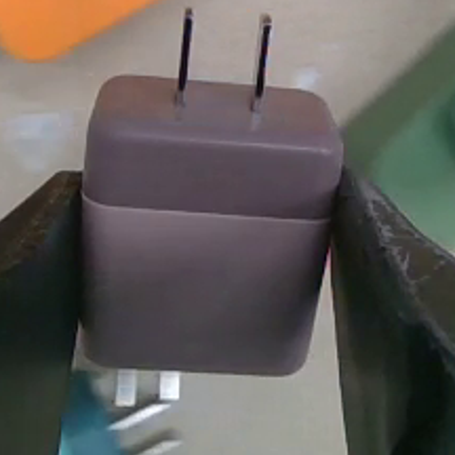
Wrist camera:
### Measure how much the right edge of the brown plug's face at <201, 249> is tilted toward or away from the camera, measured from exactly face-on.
Away from the camera by 3°

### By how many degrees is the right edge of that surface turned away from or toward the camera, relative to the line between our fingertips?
Away from the camera by 5°

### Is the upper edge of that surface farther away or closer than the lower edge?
Closer

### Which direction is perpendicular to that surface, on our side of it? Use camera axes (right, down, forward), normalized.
(0.07, 0.55, -0.83)

